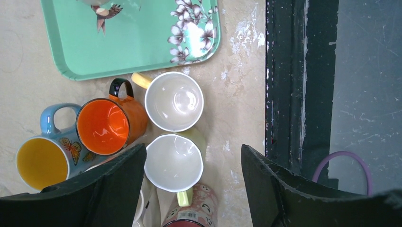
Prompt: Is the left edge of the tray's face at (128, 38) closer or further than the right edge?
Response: further

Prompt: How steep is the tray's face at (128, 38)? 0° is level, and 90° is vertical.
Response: 1 degree

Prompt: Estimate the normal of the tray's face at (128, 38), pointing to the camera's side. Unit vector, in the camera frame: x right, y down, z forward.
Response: (-0.11, 0.13, -0.99)

